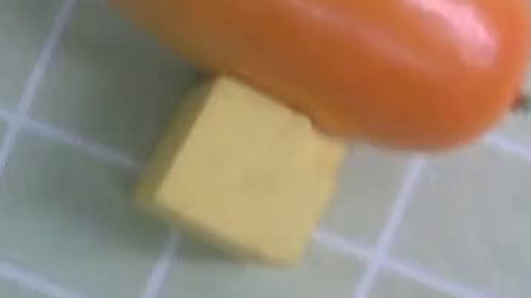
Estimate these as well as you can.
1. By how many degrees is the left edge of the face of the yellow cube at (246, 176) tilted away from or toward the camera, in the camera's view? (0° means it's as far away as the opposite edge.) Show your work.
Normal (right, down, forward): [0.25, -0.04, -0.97]
Result: 14 degrees toward.
